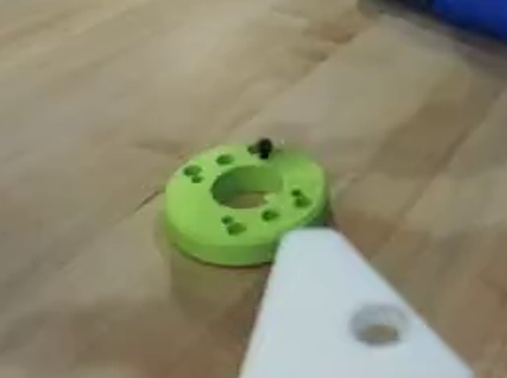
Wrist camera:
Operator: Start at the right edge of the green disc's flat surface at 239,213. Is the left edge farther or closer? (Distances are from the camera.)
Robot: Farther
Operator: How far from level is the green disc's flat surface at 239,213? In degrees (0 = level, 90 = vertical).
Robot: 1°
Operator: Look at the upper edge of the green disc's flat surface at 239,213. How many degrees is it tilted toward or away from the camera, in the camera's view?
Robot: 48° away
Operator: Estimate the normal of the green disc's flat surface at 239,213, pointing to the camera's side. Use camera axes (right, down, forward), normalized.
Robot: (-0.10, -0.76, -0.64)
